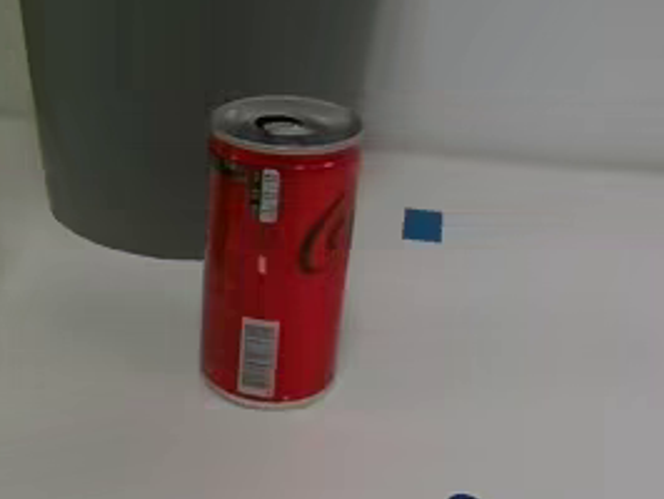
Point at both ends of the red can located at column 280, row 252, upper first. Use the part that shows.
column 296, row 98 and column 263, row 406

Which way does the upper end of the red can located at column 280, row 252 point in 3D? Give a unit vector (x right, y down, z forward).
x=0.12, y=-0.90, z=-0.43

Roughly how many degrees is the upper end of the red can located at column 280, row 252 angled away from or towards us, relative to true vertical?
away by 2°

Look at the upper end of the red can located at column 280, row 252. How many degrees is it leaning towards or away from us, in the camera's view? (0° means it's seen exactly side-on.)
towards by 26°

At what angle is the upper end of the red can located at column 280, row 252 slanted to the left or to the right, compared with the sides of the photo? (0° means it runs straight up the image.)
right by 6°

